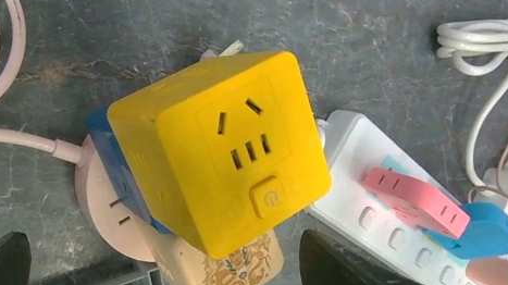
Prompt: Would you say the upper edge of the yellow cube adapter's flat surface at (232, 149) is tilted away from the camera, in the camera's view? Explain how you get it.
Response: Normal (right, down, forward): x=0.52, y=0.12, z=-0.85
Result: No.

